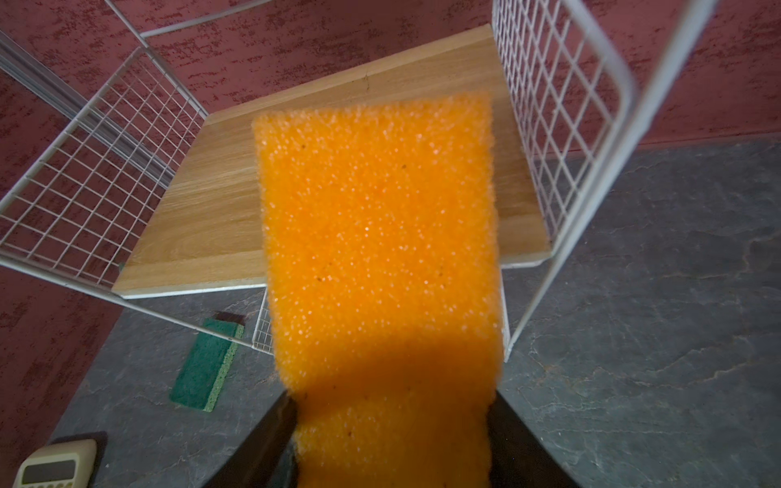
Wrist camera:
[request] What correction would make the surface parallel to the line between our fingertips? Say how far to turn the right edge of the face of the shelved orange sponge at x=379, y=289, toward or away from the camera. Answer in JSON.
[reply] {"turn": "away", "degrees": 5}
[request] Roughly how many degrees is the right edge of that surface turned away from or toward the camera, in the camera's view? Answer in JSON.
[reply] {"direction": "toward", "degrees": 5}
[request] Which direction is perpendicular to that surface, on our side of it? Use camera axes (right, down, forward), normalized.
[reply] x=-0.05, y=0.02, z=-1.00
